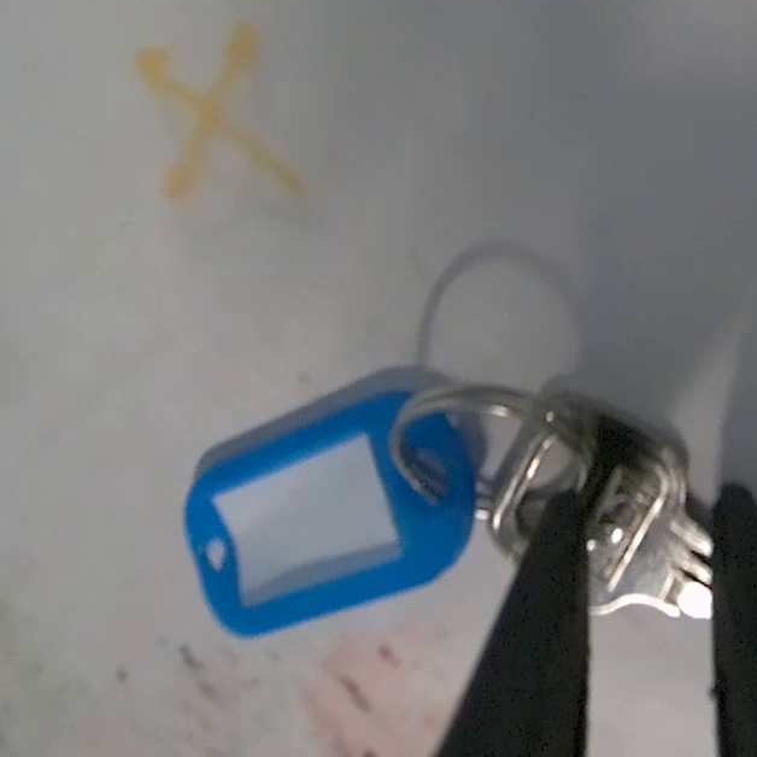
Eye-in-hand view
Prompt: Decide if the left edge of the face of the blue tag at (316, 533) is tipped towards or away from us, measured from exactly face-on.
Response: away

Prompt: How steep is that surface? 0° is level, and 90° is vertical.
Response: 3°

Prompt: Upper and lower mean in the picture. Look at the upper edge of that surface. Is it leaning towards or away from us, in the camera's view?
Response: towards

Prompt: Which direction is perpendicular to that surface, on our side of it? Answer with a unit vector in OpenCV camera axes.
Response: [-0.51, 0.46, -0.73]

